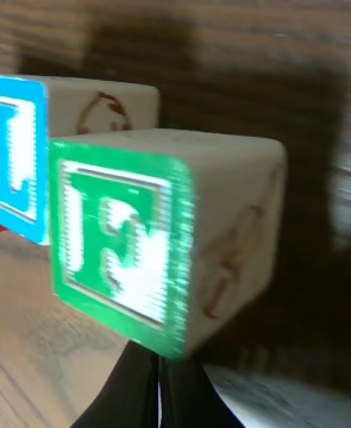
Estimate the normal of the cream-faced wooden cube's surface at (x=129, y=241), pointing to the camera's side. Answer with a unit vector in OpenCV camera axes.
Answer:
x=-0.55, y=0.20, z=-0.81
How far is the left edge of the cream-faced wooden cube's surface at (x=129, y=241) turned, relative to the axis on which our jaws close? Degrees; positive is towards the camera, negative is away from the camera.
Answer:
-37
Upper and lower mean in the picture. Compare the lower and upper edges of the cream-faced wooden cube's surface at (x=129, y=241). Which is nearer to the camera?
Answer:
Upper.
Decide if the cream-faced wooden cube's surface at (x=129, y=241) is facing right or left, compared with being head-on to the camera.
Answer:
Left.
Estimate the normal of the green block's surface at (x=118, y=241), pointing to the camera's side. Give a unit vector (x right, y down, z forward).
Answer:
x=-0.56, y=0.20, z=-0.81
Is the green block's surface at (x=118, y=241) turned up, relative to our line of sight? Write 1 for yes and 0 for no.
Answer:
0
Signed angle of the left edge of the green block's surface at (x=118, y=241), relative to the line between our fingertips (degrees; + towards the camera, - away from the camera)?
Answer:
-37
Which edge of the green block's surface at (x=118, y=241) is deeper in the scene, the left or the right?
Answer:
Left.
